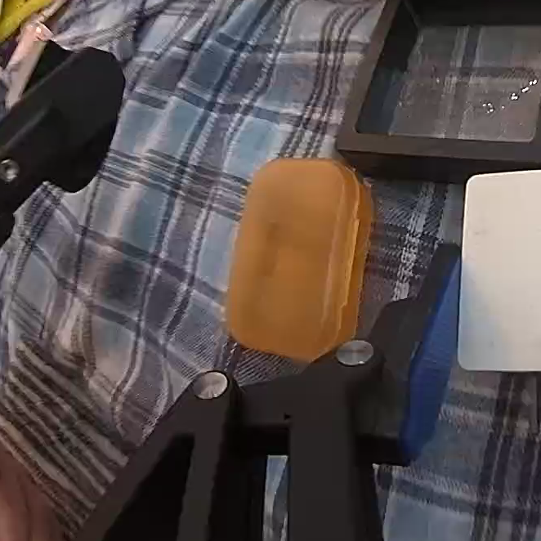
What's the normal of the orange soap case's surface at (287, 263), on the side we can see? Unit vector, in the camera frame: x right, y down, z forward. [-0.62, -0.16, -0.77]
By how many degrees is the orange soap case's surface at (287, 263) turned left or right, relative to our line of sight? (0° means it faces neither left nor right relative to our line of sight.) Left by 37°
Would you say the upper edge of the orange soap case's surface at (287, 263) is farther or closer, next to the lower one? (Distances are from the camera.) Farther
